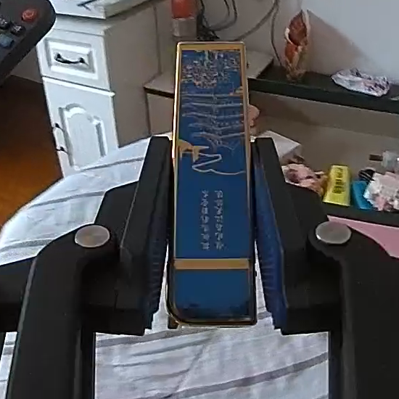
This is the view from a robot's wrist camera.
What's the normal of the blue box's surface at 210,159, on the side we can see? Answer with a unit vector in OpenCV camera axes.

x=-0.03, y=-0.41, z=-0.91

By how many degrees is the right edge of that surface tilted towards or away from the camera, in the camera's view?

1° towards

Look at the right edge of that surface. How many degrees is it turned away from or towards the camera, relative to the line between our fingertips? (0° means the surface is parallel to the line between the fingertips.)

1° towards

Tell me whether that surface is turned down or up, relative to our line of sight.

up

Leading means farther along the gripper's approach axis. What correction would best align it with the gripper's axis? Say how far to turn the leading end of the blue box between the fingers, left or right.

turn it 1° left

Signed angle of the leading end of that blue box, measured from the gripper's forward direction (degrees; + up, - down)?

31

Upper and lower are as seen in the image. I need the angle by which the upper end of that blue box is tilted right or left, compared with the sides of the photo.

0°

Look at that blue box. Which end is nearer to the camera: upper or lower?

lower

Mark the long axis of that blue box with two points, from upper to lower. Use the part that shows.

212,42 and 211,326

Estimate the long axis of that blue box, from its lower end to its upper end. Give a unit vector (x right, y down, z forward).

x=0.02, y=-0.92, z=0.40

